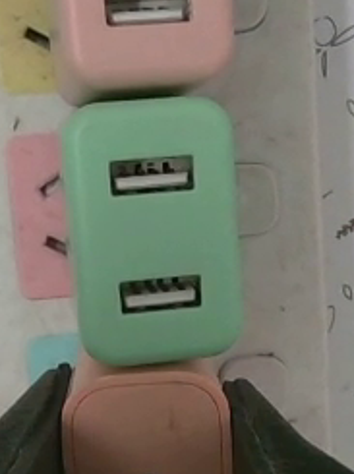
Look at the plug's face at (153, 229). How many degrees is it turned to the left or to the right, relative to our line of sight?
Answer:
5 degrees right.
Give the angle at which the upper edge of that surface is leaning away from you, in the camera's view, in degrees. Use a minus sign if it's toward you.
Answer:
-6
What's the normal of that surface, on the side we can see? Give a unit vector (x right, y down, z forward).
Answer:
(0.11, 0.12, -0.99)
